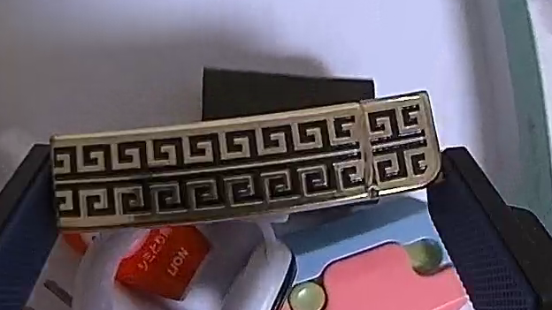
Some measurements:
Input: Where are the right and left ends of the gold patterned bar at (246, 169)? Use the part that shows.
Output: (437, 138) and (54, 185)
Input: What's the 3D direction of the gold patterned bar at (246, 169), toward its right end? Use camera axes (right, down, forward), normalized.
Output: (0.99, -0.13, 0.08)
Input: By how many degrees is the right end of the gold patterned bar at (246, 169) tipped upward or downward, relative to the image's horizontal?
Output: upward by 7°
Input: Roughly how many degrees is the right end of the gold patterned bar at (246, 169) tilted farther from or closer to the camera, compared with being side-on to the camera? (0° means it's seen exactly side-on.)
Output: farther from the camera by 2°
